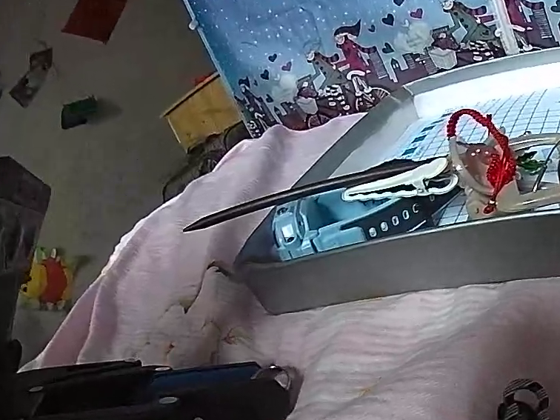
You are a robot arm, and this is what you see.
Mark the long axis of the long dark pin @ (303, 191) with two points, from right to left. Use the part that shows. (427, 164) and (183, 231)
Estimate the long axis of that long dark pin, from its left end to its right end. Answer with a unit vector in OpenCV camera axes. x=0.93, y=-0.22, z=-0.30
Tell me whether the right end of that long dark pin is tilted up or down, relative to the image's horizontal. up
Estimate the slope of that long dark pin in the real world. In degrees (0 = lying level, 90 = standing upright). 13 deg
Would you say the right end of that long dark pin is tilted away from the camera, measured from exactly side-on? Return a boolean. false
